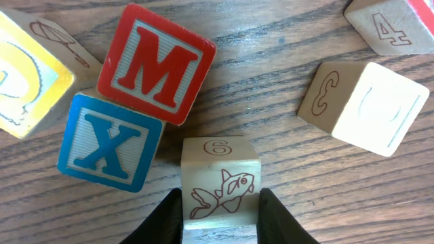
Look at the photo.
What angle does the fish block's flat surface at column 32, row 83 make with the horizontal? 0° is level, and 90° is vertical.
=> 1°
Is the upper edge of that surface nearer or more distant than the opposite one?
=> Nearer
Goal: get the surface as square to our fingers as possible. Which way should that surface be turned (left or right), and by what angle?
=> Turn it 7° left
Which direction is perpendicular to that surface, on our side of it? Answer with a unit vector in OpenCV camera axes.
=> (0.11, 0.26, -0.96)
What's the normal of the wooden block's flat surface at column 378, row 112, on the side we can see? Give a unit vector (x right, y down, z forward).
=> (0.08, 0.27, -0.96)
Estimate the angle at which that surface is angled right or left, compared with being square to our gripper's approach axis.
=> 5° right
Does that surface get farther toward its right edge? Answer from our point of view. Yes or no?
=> Yes
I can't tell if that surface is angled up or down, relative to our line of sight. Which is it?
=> Down
